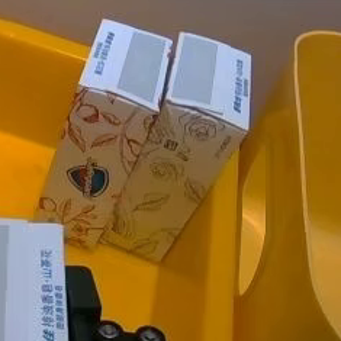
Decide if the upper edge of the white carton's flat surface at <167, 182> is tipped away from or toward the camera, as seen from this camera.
Toward the camera
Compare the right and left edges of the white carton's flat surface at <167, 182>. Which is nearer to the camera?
The right edge
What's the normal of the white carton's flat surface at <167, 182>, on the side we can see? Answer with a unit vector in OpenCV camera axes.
x=-0.11, y=0.66, z=-0.74
